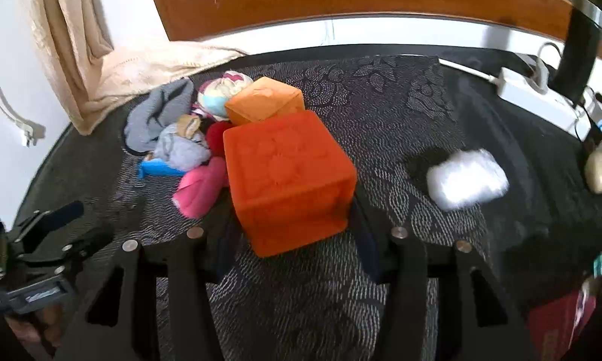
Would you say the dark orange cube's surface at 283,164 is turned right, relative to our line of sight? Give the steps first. Normal (right, down, forward): (-0.07, -0.62, -0.78)
Result: no
